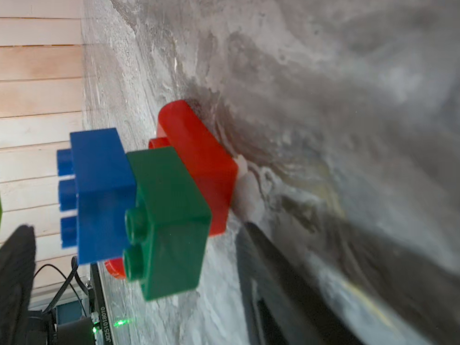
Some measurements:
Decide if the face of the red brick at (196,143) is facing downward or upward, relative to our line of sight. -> Up.
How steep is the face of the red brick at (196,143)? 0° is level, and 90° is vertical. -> 89 deg.
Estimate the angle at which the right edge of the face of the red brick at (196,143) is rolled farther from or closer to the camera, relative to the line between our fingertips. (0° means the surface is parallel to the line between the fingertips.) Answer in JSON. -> {"direction": "farther", "degrees": 2}
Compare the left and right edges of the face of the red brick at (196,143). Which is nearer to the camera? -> Left.
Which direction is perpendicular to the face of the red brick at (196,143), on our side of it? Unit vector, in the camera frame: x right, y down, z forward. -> (0.19, -0.75, -0.63)
